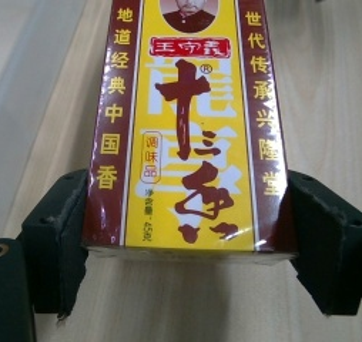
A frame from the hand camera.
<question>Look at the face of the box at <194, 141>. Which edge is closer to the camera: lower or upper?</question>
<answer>the lower edge</answer>
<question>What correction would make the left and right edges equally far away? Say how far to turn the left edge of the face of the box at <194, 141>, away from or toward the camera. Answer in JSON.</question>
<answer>{"turn": "away", "degrees": 6}</answer>
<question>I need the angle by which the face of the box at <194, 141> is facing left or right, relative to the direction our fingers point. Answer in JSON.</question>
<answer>{"direction": "left", "degrees": 2}</answer>
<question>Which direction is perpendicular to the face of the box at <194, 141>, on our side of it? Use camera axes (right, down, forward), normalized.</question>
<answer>[0.05, -0.36, -0.93]</answer>
